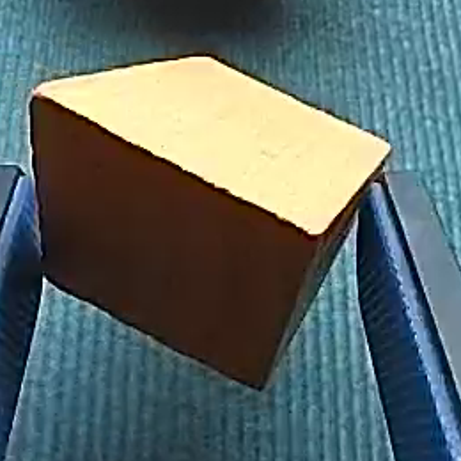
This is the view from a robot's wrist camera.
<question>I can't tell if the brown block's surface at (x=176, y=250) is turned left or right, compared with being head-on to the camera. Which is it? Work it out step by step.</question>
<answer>Normal (right, down, forward): [-0.43, 0.70, -0.57]
Result: Left</answer>
